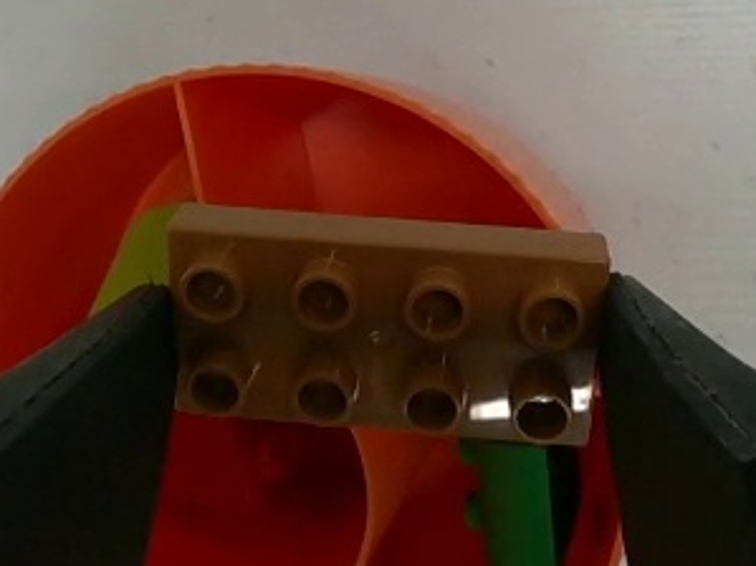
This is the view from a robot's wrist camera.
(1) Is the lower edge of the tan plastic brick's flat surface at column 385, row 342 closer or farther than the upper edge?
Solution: farther
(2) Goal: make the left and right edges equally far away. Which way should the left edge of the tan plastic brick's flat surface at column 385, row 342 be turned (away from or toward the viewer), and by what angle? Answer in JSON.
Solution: {"turn": "toward", "degrees": 8}
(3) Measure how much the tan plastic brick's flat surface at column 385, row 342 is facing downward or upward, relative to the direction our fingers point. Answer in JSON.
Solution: {"direction": "up", "degrees": 33}
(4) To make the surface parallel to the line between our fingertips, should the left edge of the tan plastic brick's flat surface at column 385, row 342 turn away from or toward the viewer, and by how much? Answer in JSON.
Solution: {"turn": "toward", "degrees": 5}
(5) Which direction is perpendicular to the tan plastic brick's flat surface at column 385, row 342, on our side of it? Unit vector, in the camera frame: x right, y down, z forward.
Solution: x=-0.13, y=0.40, z=-0.91
